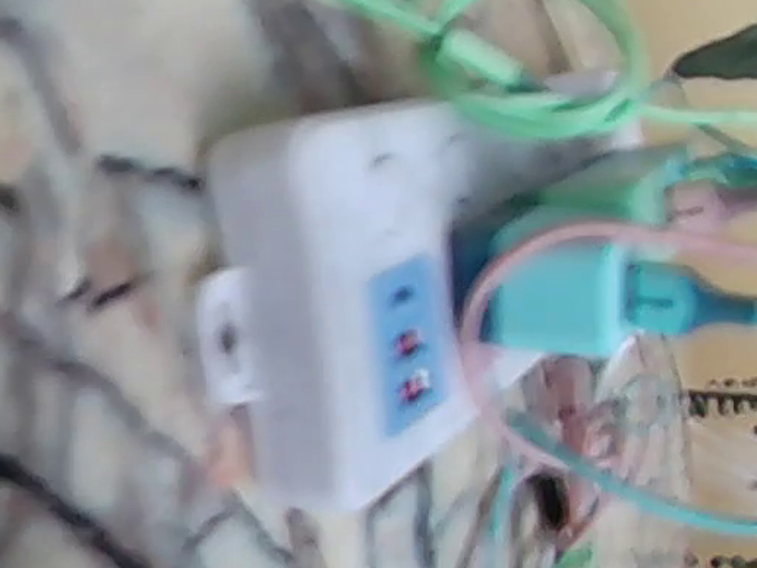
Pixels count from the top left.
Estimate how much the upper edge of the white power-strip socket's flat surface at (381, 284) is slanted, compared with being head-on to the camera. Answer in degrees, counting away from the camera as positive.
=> 5
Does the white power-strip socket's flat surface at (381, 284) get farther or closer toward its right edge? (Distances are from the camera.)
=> farther
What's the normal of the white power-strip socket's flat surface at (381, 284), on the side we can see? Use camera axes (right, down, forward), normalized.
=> [0.84, -0.05, -0.54]
